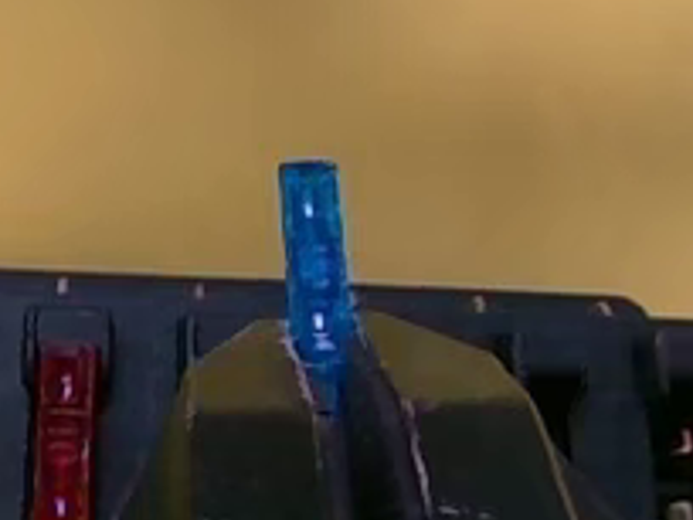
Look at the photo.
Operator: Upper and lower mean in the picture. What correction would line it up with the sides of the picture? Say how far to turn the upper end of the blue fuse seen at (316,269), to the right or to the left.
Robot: turn it 6 deg to the right
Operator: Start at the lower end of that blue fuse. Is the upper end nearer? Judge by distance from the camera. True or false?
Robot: false
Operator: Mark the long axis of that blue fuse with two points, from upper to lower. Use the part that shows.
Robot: (304,160) and (327,379)
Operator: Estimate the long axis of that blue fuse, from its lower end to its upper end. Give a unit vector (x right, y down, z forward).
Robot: x=-0.09, y=-0.69, z=0.72
